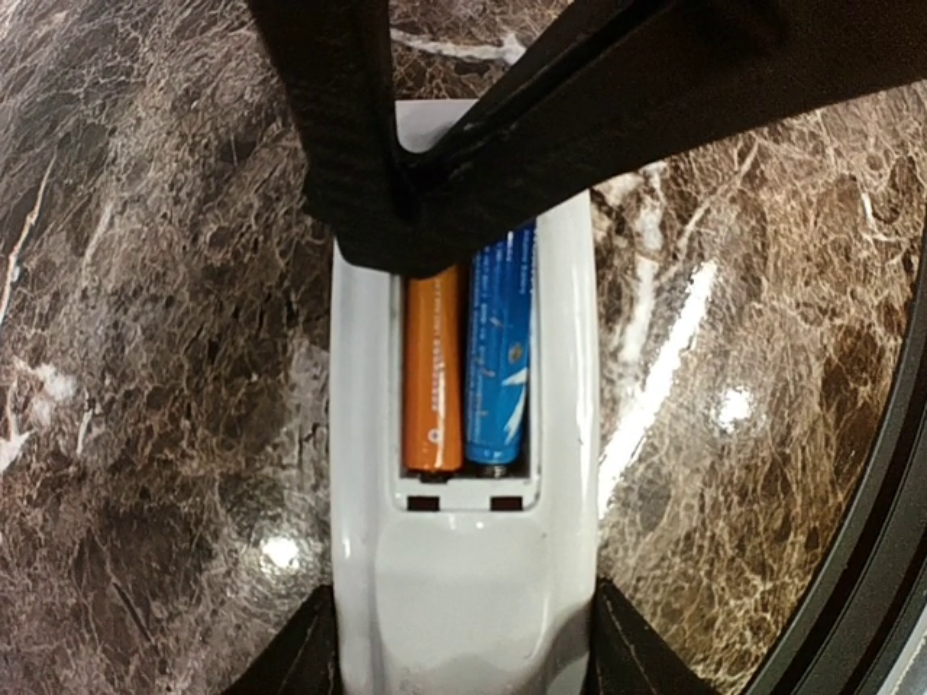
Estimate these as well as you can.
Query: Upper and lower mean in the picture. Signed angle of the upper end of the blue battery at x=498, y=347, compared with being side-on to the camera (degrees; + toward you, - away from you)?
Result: -3
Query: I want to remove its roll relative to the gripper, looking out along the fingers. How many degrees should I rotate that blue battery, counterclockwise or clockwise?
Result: Turn it 6° CCW.
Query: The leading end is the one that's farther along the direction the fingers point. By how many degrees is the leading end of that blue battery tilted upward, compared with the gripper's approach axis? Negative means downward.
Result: 64
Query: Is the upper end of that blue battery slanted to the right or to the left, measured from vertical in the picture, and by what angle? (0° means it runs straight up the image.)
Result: 4° right.
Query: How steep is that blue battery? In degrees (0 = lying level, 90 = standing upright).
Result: 4°.
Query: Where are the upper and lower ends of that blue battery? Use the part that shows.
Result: x=506, y=220 and x=488, y=473
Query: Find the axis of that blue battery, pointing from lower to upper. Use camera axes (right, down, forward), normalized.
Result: x=0.07, y=-1.00, z=0.04
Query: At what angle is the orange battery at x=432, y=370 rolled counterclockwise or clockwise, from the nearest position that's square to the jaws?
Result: 2° CW.
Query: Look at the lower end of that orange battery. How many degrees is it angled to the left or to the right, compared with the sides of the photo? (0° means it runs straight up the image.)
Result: 1° left.
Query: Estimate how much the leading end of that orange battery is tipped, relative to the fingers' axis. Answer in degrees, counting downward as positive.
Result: -59
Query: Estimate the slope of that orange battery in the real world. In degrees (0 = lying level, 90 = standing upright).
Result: 1°.
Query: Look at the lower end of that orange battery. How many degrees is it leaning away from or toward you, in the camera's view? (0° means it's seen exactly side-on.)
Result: 5° toward.
